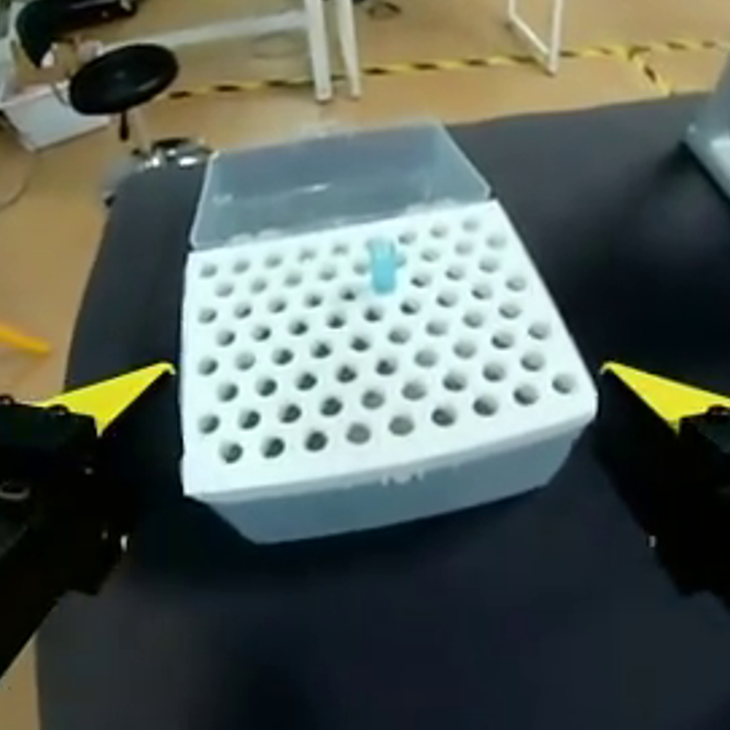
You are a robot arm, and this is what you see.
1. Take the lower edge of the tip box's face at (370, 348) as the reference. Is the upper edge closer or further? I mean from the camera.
Further.
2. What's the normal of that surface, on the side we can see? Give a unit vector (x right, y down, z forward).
[-0.06, -0.54, -0.84]
